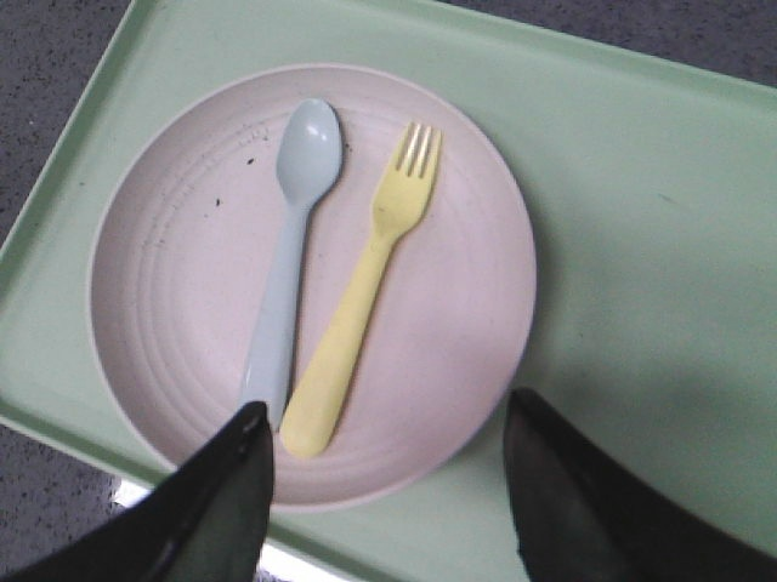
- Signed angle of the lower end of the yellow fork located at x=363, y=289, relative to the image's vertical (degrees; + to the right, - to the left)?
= -23
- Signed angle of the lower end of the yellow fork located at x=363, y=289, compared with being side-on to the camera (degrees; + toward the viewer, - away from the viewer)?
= 12
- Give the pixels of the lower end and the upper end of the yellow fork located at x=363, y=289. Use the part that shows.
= x=293, y=454 and x=431, y=127
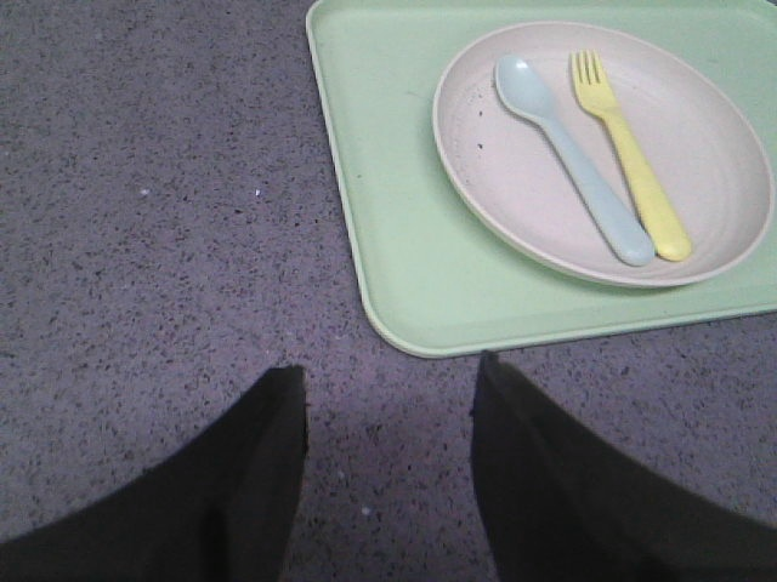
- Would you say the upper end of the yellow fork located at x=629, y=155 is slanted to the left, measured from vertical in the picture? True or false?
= True.
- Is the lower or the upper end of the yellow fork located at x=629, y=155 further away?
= The upper end.
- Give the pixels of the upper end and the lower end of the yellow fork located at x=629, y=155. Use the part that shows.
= x=578, y=51 and x=681, y=260
